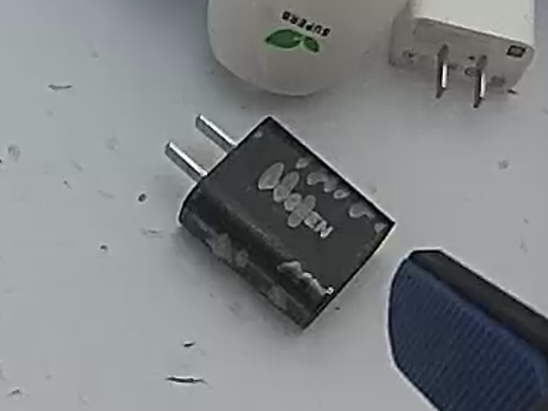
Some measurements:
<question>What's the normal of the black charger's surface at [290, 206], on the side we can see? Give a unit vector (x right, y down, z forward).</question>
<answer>[0.19, -0.38, -0.90]</answer>
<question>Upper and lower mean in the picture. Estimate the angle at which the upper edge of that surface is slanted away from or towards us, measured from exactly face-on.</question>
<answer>Away by 23°.</answer>
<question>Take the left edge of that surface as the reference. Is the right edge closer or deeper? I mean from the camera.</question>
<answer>Deeper.</answer>
